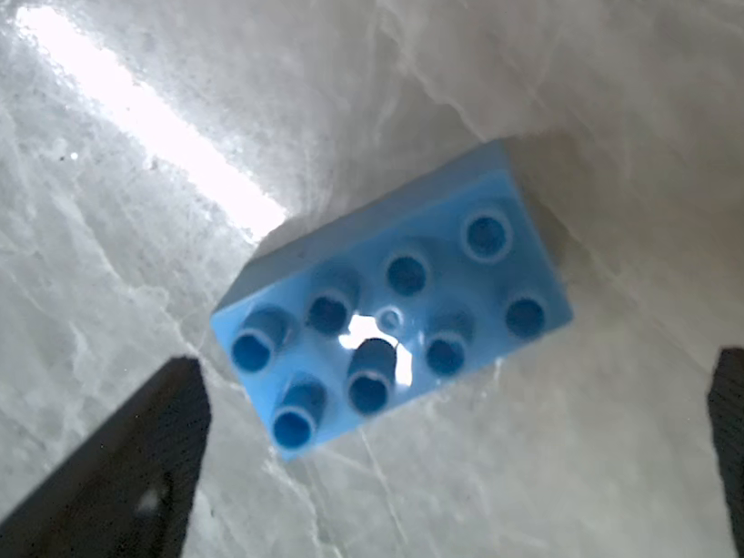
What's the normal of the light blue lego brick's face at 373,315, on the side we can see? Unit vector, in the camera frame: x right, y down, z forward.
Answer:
[-0.18, 0.37, -0.91]
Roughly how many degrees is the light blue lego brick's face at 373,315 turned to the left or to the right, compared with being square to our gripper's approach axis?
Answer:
Left by 4°
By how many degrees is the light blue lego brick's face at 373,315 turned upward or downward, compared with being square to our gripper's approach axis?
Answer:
Up by 24°
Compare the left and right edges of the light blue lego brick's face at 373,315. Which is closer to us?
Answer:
Right
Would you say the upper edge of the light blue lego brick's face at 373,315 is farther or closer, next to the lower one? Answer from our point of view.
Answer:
Closer
